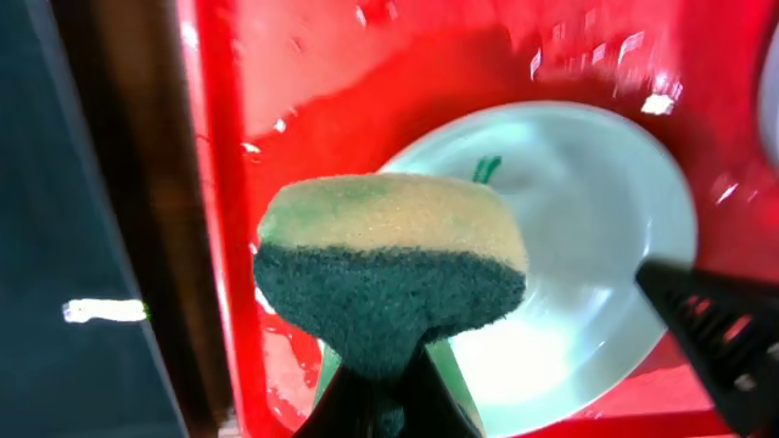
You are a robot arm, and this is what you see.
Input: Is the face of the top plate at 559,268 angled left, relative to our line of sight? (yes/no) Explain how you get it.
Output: Normal (right, down, forward): [0.12, 0.40, -0.91]
Result: no
